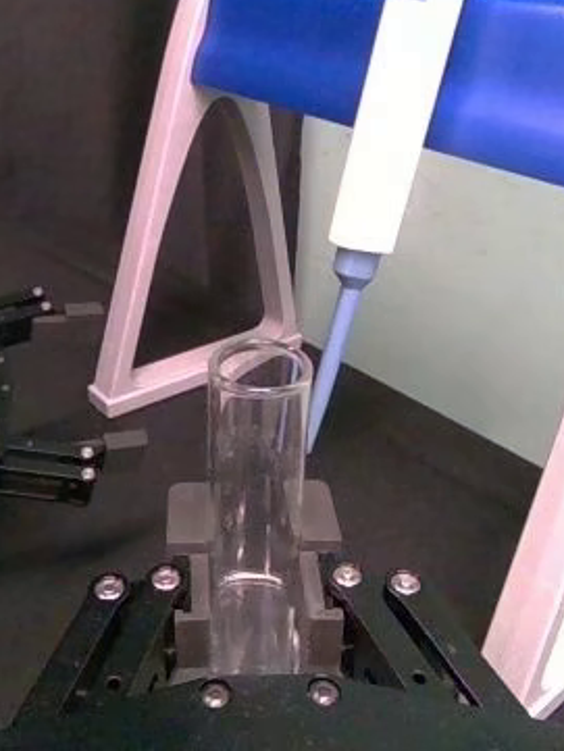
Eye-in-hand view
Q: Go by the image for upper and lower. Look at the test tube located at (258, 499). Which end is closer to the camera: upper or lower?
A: upper
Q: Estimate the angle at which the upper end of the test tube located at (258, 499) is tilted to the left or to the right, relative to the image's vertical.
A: 2° right
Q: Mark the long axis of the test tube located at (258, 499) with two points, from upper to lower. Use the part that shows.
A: (263, 340) and (252, 676)
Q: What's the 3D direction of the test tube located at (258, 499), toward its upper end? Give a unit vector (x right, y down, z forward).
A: [0.04, -0.94, -0.35]
